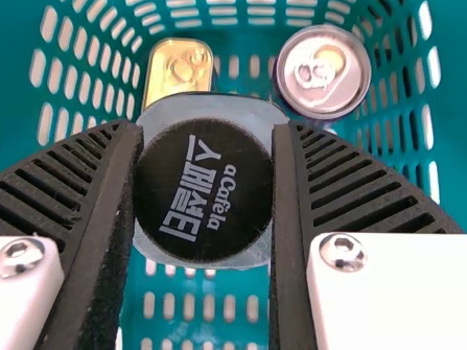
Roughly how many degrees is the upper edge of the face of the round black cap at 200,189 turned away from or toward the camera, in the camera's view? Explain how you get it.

Normal (right, down, forward): (-0.04, 0.00, -1.00)
Result: 2 degrees toward

